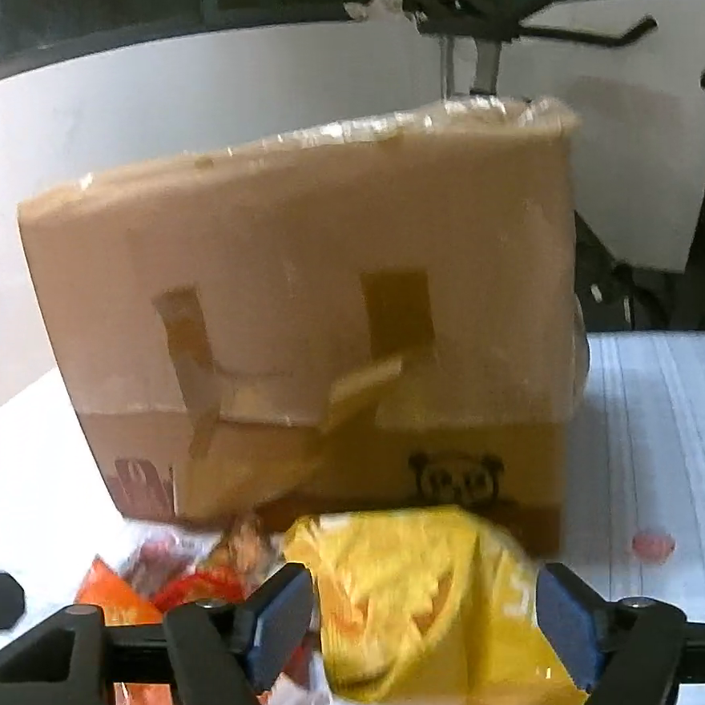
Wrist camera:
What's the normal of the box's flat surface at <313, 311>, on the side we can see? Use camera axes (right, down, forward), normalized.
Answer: x=-0.31, y=0.44, z=-0.84
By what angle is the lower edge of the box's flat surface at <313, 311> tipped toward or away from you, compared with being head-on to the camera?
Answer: away by 24°
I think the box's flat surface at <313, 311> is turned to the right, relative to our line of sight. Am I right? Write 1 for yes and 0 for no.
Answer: 0
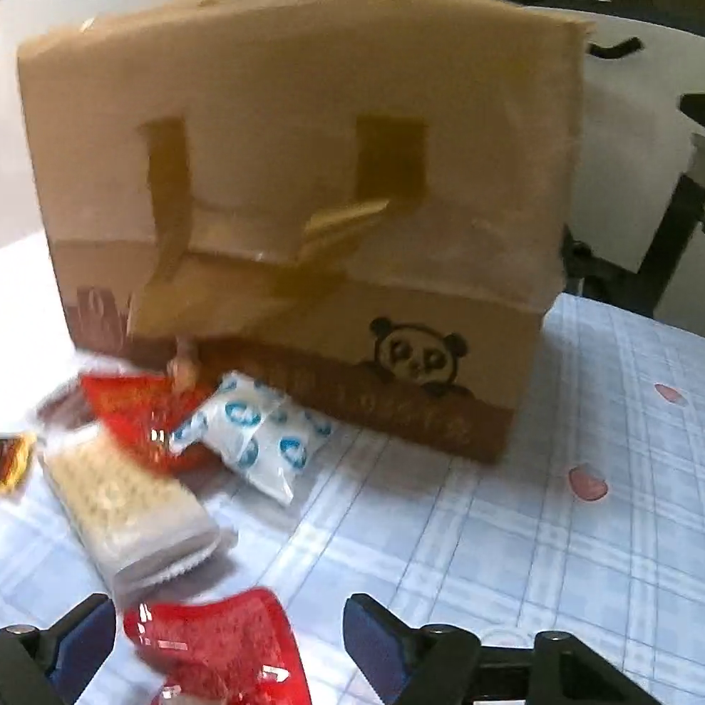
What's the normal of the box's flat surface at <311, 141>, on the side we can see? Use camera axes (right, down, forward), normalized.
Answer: x=-0.35, y=0.46, z=-0.82
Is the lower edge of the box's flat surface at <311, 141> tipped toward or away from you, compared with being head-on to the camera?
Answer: away
